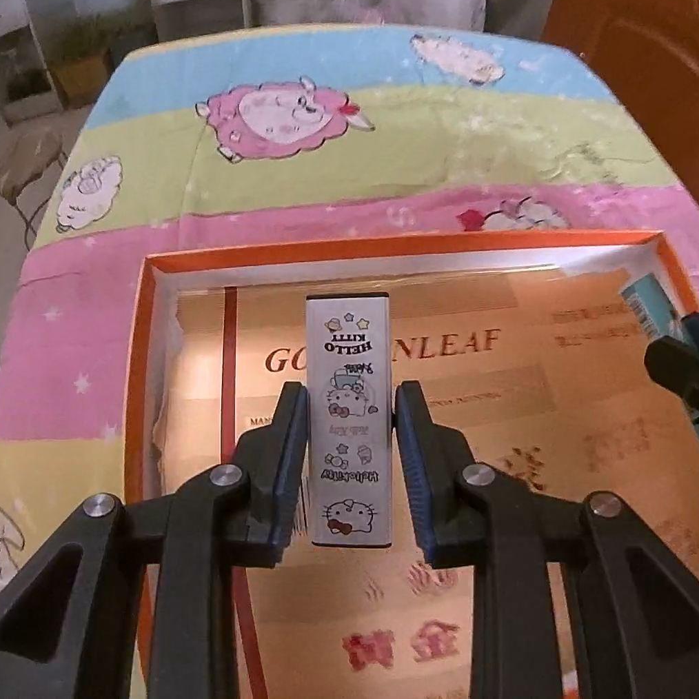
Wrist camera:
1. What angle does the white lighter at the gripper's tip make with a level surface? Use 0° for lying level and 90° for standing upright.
13 deg.
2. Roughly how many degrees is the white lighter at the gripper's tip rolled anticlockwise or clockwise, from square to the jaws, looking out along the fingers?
1 deg anticlockwise.
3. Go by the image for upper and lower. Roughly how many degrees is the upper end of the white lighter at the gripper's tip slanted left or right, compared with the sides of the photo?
1 deg left.
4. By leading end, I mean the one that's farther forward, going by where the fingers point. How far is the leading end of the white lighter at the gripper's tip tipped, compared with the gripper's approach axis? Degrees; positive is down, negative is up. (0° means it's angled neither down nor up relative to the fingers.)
-55
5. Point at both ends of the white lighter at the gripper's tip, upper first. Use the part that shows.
x=348, y=291 and x=351, y=548
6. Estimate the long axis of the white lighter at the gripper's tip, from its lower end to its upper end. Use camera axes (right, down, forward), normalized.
(-0.01, -0.98, 0.19)
